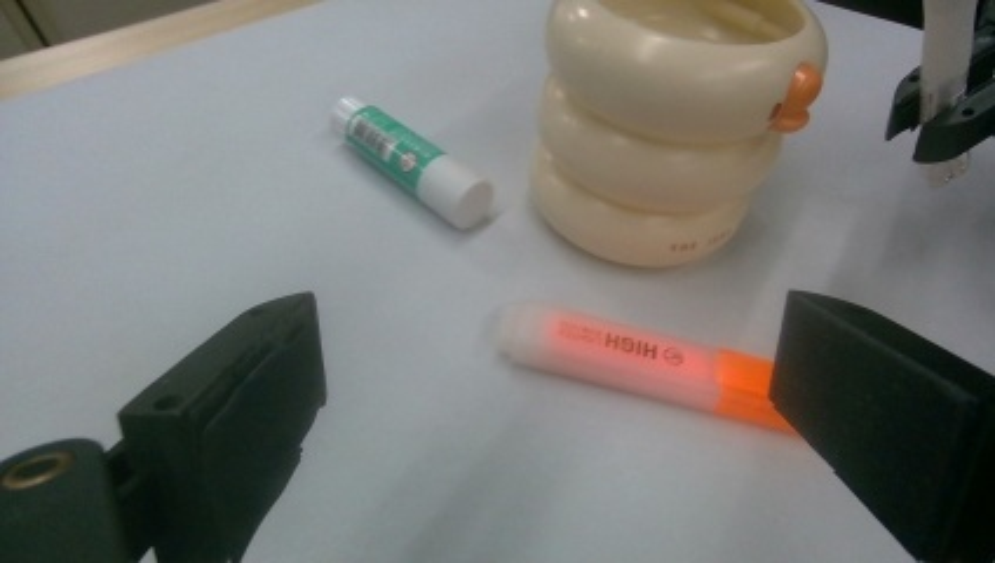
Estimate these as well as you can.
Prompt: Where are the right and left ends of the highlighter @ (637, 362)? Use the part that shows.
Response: (800, 406) and (498, 325)

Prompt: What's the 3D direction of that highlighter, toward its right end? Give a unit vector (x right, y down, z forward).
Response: (0.96, 0.25, -0.14)

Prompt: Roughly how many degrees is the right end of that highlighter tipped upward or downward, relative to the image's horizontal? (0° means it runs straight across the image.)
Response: 15° down

